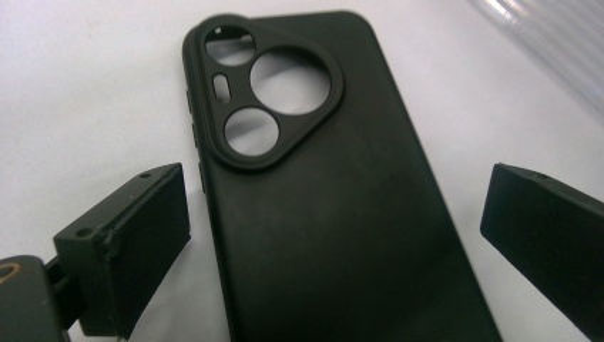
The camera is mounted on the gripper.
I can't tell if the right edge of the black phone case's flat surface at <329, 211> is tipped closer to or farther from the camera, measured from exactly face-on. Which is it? Farther
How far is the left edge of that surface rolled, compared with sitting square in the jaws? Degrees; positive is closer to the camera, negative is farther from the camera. 8
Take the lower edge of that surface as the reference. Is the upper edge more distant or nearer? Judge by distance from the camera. More distant
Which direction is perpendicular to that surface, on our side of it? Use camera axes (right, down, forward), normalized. [0.13, -0.34, -0.93]
